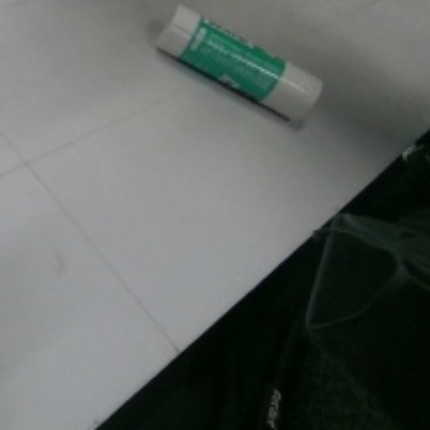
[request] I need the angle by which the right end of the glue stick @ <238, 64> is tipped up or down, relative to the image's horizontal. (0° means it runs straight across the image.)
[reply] 28° down
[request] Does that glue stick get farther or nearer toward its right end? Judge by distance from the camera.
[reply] Farther
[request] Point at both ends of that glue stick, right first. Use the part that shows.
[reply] <313, 105> and <166, 25>
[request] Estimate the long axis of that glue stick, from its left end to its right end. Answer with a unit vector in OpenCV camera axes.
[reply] (0.83, 0.46, 0.32)
